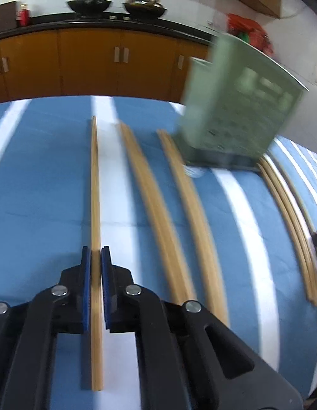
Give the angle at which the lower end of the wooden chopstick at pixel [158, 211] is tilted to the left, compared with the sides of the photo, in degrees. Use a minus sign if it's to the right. -19
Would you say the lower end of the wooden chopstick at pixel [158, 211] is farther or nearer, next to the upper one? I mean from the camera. nearer
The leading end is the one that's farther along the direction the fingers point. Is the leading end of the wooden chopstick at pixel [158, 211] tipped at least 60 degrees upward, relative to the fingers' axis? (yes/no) no
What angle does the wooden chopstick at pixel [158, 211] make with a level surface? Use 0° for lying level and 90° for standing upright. 0 degrees
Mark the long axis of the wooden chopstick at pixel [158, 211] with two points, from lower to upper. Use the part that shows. [185, 303] and [121, 122]
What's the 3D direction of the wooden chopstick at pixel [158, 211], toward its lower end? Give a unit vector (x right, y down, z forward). [0.30, 0.81, -0.50]
